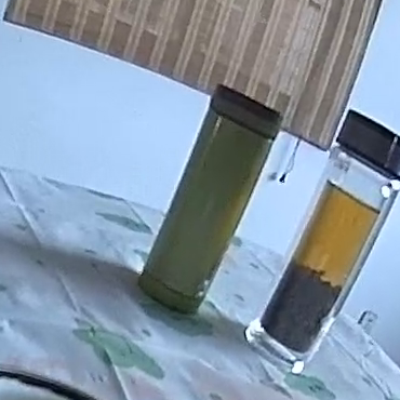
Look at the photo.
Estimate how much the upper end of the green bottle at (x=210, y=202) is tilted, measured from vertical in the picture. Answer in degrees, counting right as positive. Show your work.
Ends: upper (x=248, y=96); lower (x=168, y=307)
Result: 21
